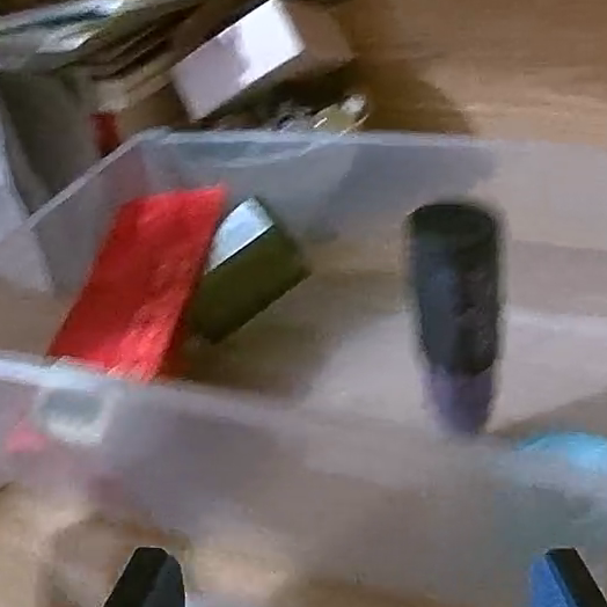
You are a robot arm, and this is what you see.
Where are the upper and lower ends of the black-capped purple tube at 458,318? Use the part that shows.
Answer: 450,201 and 464,435
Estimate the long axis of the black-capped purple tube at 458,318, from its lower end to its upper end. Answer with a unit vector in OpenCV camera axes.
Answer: [-0.18, -0.82, -0.54]
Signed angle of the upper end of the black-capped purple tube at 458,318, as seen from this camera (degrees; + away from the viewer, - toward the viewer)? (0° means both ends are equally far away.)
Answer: -37
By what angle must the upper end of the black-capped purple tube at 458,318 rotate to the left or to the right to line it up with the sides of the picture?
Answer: Turn it right by 3°.
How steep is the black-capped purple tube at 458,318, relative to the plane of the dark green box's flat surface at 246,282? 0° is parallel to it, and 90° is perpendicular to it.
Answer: 3°.
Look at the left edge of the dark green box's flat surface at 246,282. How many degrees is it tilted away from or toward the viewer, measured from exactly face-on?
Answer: Toward by 25°.
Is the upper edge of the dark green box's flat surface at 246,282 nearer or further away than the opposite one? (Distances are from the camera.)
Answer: Nearer.
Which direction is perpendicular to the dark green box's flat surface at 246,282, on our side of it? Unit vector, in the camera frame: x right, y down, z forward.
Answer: [0.45, 0.46, -0.77]
